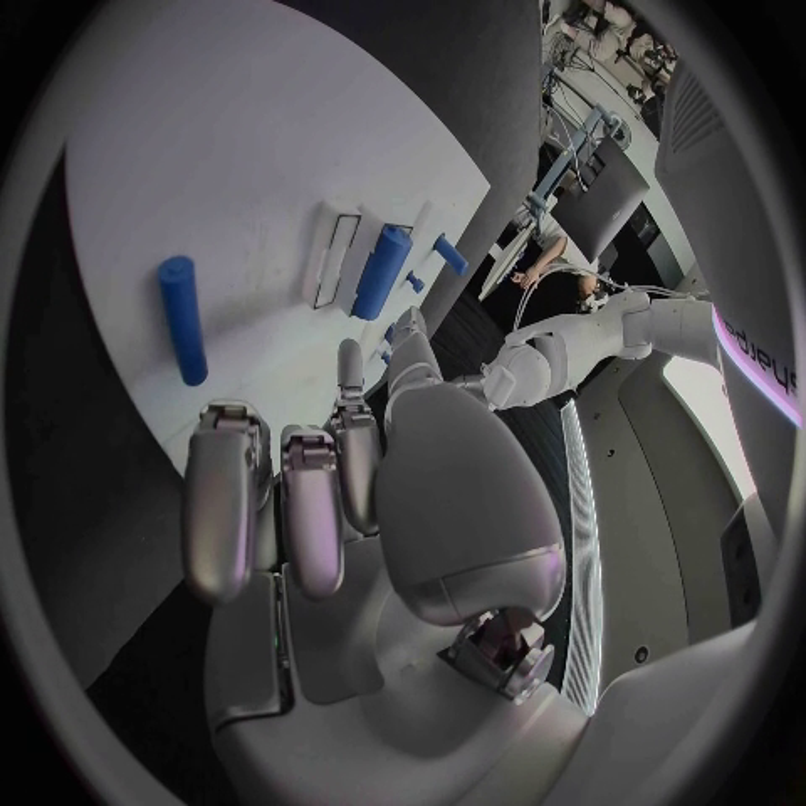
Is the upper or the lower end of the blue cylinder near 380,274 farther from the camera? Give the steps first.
Ends: upper 401,229; lower 360,319
Axis, lower to upper (right, down, forward): [0.50, -0.54, -0.68]
Result: the lower end
